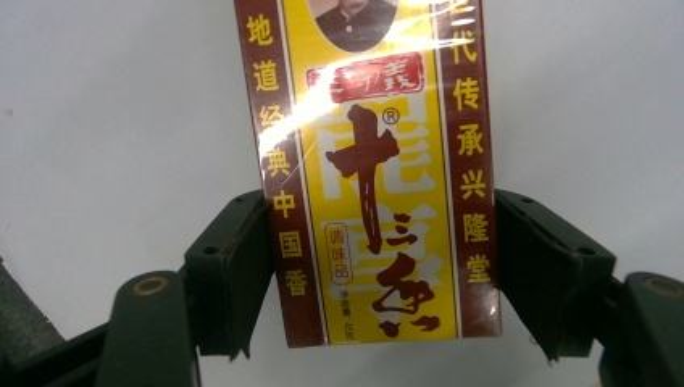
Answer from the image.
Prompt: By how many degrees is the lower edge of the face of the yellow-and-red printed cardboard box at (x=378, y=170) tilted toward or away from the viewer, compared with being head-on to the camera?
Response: away by 7°

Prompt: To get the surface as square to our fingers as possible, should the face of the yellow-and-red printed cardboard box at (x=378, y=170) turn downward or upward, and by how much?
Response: turn it down by 7°

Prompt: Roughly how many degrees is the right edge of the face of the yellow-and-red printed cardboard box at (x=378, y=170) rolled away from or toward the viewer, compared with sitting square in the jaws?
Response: toward by 5°

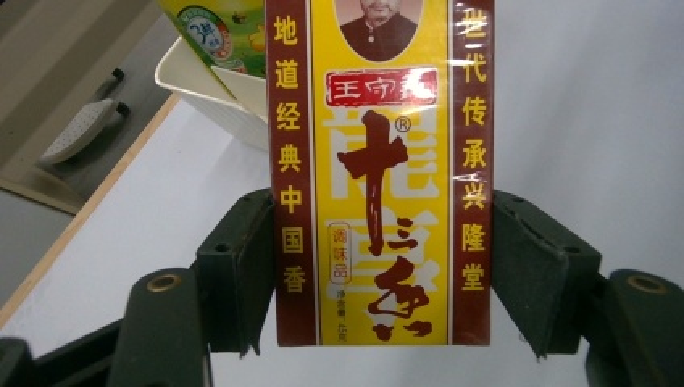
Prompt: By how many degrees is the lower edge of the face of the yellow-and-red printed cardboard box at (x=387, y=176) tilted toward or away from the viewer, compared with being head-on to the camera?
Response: away by 2°

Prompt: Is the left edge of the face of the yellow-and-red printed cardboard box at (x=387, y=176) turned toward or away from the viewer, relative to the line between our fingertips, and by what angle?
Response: away by 3°

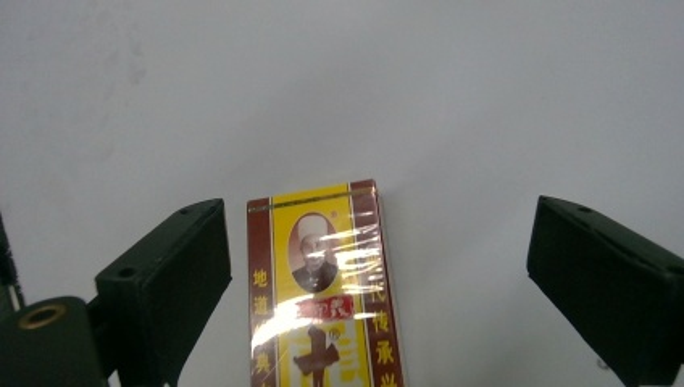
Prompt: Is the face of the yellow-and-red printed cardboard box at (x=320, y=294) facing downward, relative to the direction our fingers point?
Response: no

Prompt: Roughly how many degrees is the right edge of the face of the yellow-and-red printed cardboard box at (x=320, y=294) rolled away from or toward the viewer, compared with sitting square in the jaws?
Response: toward by 12°

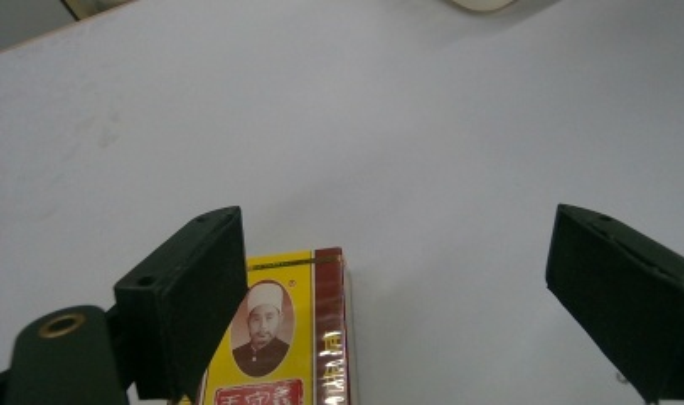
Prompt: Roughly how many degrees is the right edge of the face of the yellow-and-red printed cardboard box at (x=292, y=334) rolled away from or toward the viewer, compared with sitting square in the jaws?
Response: toward by 7°

